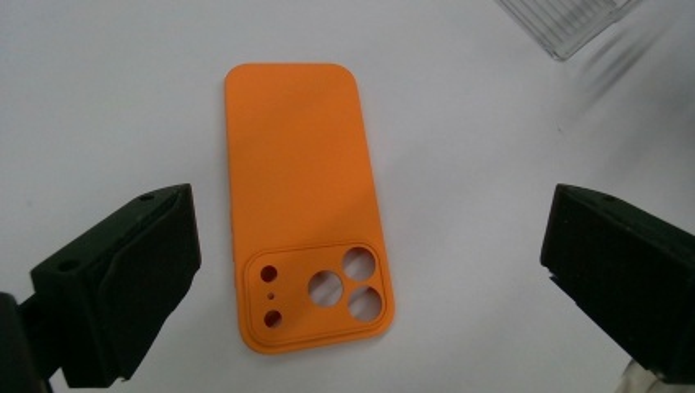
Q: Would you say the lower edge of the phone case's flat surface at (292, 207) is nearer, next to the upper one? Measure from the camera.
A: yes
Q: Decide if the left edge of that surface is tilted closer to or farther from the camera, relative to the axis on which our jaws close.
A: closer to the camera
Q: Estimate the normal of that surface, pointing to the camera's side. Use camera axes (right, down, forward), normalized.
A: x=0.21, y=-0.30, z=-0.93
